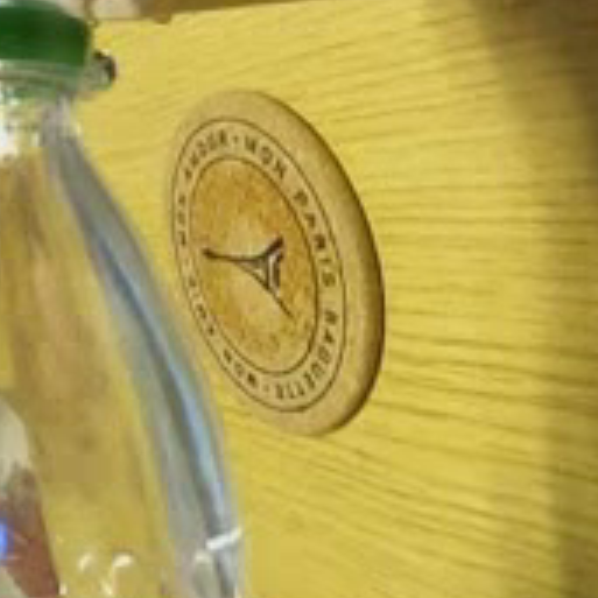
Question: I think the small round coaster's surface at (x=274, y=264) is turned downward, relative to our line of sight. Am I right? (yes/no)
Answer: Yes.

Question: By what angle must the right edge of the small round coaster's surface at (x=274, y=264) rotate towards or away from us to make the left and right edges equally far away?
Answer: Turn it away from us by 58°.

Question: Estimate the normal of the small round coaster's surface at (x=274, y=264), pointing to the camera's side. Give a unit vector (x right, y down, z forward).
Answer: x=-0.83, y=0.14, z=-0.54

